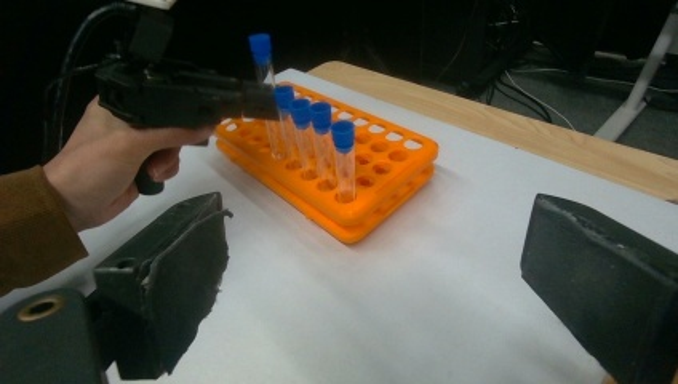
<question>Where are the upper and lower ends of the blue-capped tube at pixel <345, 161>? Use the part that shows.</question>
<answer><343, 120> and <346, 202></answer>
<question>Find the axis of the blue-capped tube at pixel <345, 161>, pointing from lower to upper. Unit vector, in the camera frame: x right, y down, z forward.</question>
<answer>[-0.04, -0.67, -0.74]</answer>
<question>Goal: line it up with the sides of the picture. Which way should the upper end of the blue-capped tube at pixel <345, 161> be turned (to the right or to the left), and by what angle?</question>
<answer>Turn it right by 2 degrees</answer>
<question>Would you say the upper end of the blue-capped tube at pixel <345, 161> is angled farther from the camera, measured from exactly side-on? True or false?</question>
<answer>False</answer>
